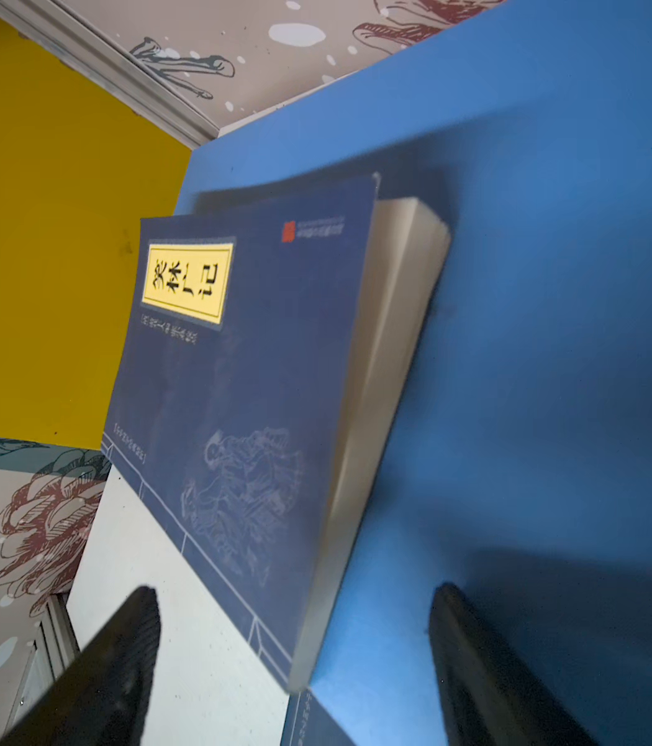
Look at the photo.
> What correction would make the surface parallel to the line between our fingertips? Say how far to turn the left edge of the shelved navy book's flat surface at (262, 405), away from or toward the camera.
Turn it toward the camera by 50 degrees
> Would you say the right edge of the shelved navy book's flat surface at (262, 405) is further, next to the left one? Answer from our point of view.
No
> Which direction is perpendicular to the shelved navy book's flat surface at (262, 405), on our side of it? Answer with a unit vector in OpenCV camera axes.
(-0.71, -0.09, -0.70)
